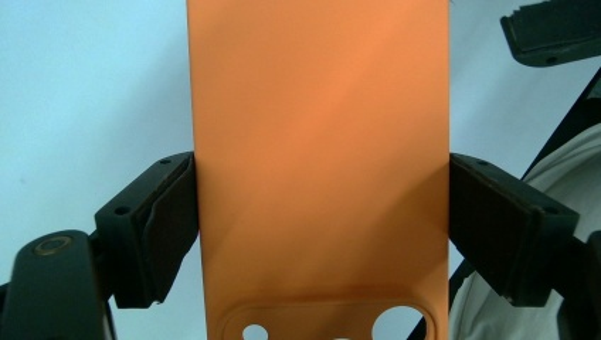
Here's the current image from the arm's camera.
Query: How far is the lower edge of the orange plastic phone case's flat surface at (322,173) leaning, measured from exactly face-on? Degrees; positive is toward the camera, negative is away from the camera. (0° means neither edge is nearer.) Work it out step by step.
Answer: Normal (right, down, forward): [0.03, 0.07, -1.00]
Result: -5
